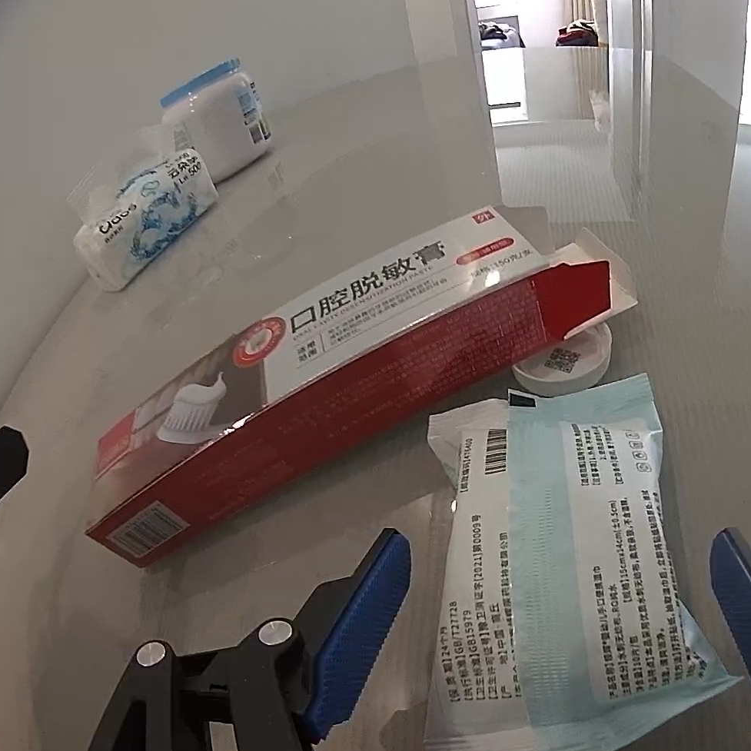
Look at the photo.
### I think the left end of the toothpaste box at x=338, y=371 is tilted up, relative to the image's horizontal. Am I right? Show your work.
Ends: left x=95, y=547; right x=612, y=232
Result: no

